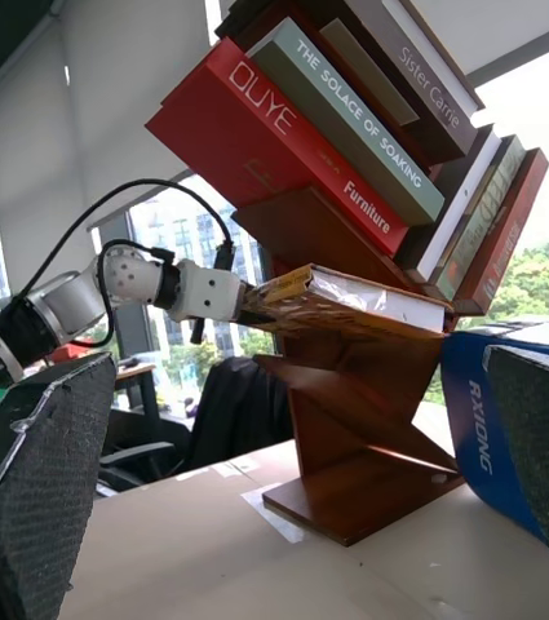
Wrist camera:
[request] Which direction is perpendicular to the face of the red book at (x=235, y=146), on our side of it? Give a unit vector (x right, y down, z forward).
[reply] (-0.40, 0.82, -0.40)
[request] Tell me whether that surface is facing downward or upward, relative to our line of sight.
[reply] down
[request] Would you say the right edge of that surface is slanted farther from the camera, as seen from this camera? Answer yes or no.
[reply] no
